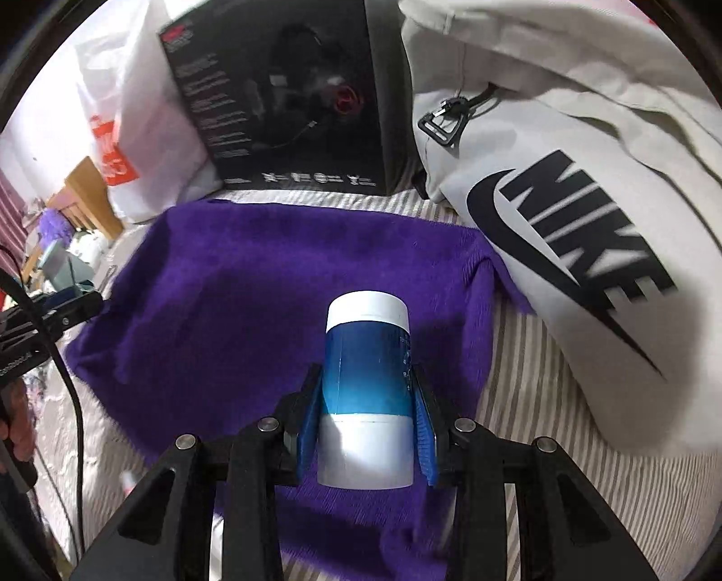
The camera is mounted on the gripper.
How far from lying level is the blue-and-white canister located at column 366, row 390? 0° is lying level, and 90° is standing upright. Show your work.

Ends: upper column 367, row 291; lower column 365, row 489
Axis, lower to upper (right, down, forward): x=0.02, y=-0.85, z=0.53
Up: x=-0.12, y=-0.54, z=-0.83
Result: 1°.

